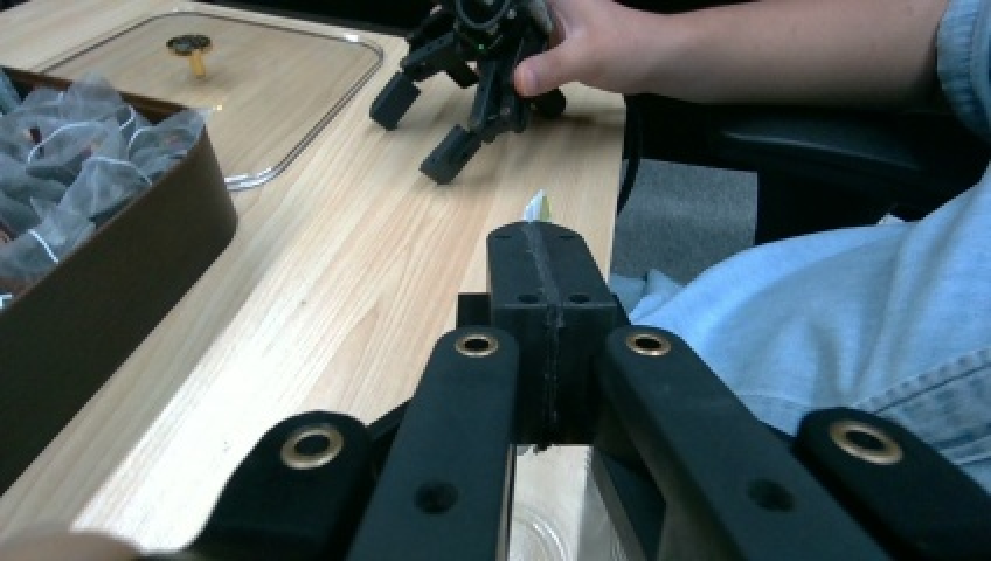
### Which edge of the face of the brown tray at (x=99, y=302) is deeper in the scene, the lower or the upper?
Lower

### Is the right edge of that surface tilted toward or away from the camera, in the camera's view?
Away

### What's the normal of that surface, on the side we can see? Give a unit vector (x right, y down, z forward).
(0.97, 0.23, -0.11)

